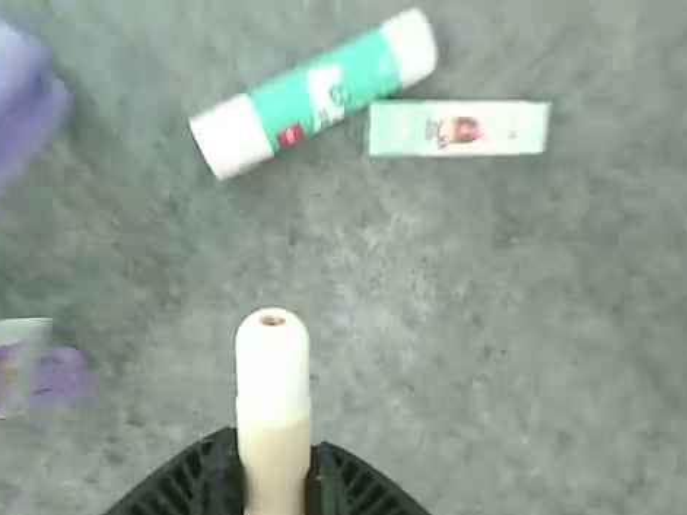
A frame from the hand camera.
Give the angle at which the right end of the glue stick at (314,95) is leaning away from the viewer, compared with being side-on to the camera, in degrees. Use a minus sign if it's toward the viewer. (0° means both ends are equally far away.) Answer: 5
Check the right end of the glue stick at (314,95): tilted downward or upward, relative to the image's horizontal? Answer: Up
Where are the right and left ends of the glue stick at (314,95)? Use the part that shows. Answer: (433,34) and (202,152)
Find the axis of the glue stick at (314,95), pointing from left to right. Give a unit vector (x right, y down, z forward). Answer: x=0.90, y=-0.44, z=0.03
